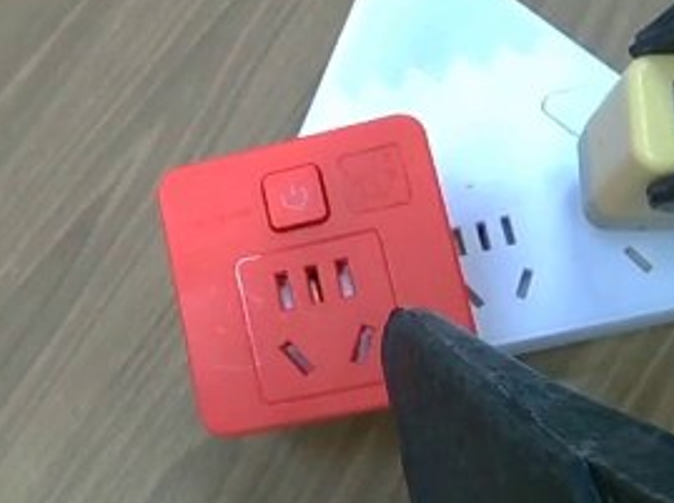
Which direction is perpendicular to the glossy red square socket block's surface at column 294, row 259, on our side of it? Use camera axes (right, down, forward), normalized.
x=-0.04, y=-0.14, z=-0.99
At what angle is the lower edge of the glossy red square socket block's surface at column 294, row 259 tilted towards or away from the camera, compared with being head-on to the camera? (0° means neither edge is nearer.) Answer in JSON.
{"direction": "towards", "degrees": 8}
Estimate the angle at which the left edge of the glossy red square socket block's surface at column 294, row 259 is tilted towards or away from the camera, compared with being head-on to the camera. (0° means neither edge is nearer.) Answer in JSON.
{"direction": "away", "degrees": 5}
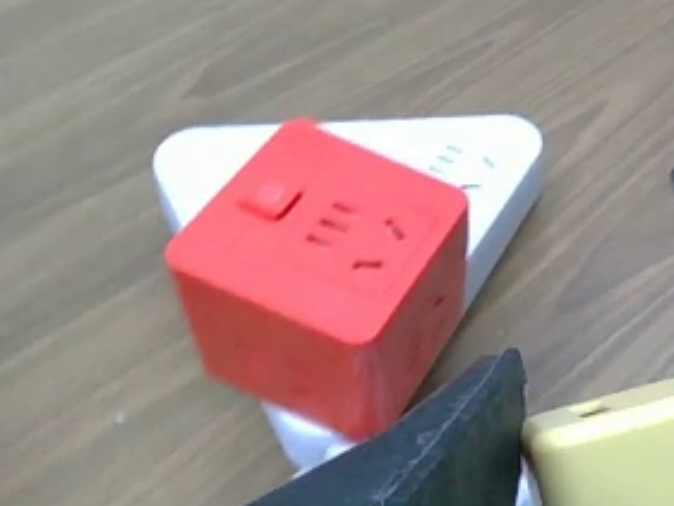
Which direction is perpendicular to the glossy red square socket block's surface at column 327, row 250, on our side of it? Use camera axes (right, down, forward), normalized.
x=-0.04, y=-0.59, z=-0.80
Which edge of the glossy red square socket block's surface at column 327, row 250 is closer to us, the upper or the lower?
lower
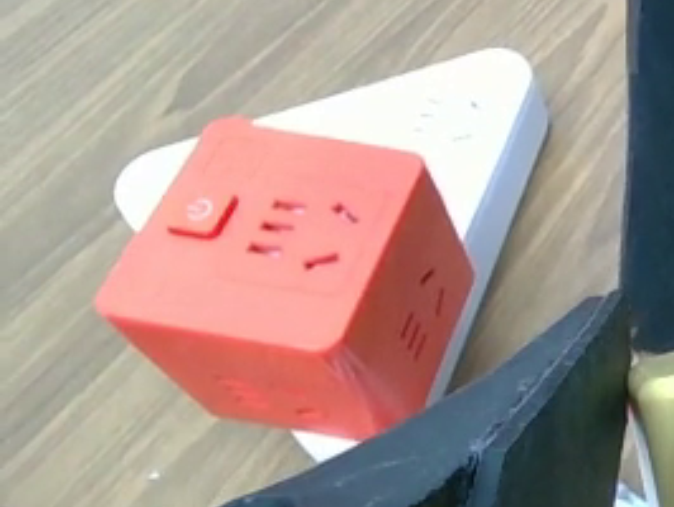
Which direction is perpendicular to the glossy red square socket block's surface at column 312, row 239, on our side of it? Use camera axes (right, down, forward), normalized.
x=-0.29, y=-0.53, z=-0.80
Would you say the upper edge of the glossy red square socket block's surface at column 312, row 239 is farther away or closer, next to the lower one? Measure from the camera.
farther away
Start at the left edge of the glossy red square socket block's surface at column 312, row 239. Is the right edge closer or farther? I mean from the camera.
closer
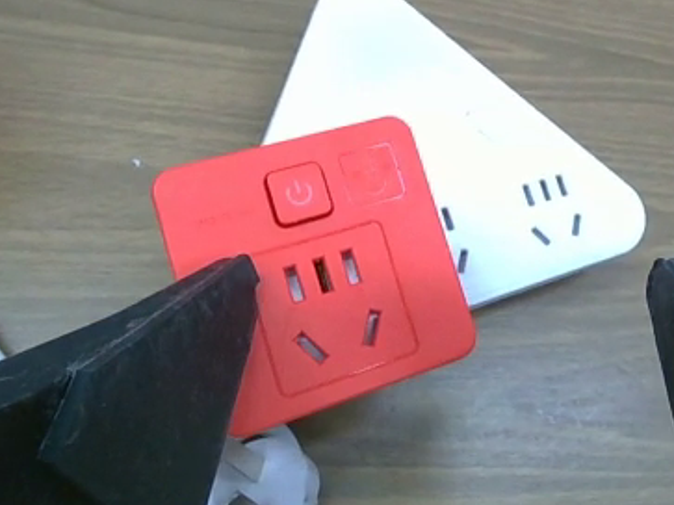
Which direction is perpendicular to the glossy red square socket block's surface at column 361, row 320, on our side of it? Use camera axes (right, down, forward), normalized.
x=0.14, y=-0.12, z=-0.98
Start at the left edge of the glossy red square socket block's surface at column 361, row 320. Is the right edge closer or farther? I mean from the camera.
farther
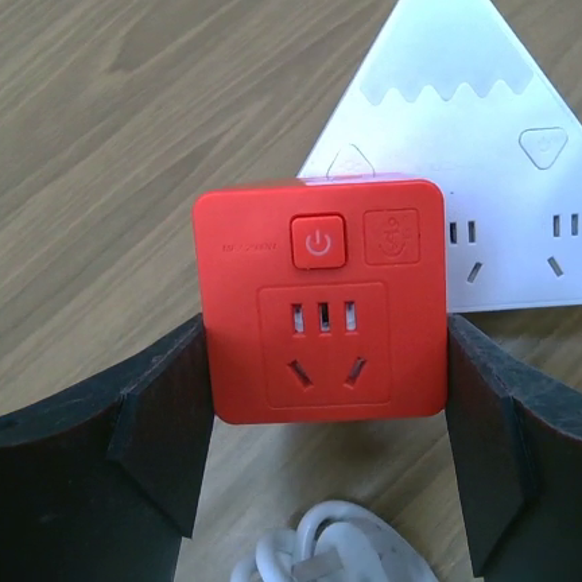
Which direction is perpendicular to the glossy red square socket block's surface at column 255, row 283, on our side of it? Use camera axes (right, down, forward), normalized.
x=-0.13, y=0.17, z=-0.98
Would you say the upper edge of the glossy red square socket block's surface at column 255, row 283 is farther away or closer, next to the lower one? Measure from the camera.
closer
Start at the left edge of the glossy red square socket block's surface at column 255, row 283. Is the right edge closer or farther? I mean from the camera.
closer
